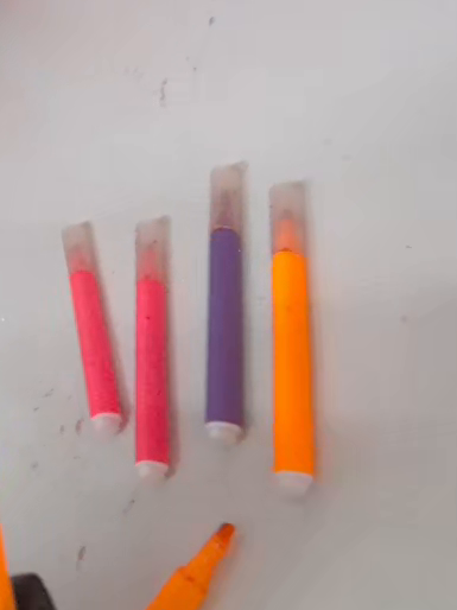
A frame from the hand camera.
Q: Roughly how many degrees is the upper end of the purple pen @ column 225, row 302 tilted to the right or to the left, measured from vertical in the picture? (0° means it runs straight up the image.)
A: 0 degrees
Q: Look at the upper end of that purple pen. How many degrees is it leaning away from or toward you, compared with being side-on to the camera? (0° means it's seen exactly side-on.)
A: Away by 33 degrees
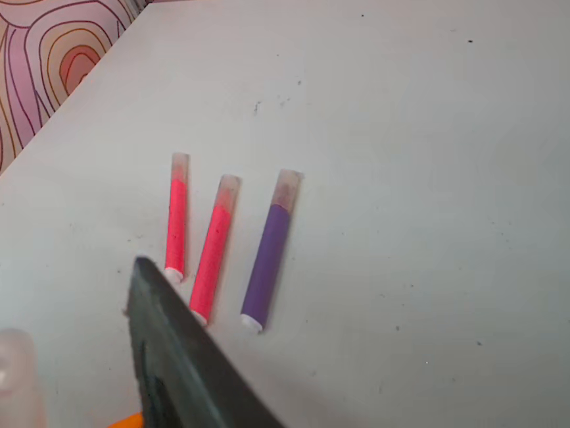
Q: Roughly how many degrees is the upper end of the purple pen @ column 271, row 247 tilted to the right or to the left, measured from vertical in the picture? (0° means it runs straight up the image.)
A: Right by 14 degrees
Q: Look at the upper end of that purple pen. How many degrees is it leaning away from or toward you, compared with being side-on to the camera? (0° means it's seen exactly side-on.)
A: Away by 32 degrees
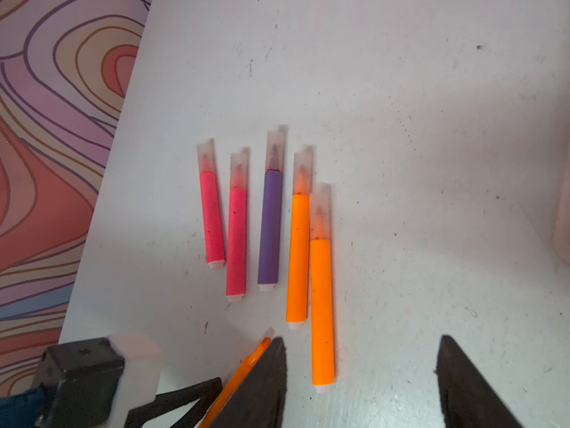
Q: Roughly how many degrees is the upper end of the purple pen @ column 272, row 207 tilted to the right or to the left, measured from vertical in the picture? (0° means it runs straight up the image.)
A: Right by 4 degrees
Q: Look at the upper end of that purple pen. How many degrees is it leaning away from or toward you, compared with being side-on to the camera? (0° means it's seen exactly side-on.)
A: Away by 11 degrees
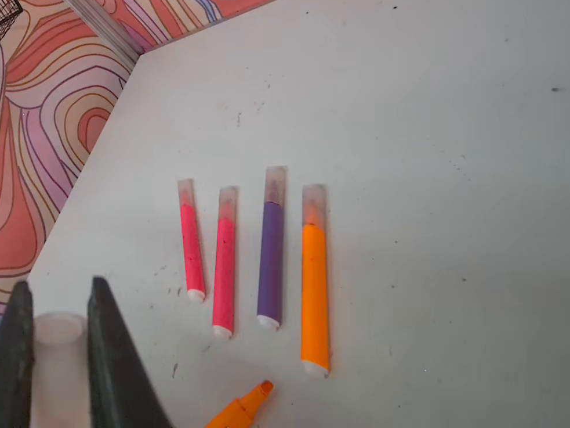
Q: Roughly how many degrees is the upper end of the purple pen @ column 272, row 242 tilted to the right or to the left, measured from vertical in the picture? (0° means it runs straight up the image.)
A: Right by 3 degrees
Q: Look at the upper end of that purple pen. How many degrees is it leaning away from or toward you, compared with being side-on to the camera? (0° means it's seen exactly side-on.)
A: Away by 30 degrees
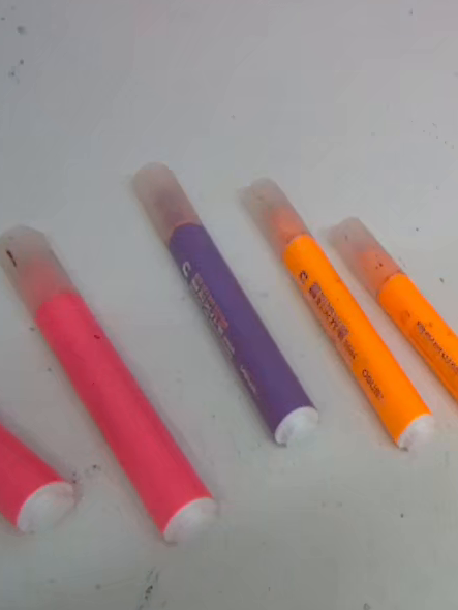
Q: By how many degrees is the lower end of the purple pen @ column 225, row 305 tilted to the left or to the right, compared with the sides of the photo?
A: Right by 30 degrees
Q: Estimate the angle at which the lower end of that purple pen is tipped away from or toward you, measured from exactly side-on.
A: Toward by 40 degrees
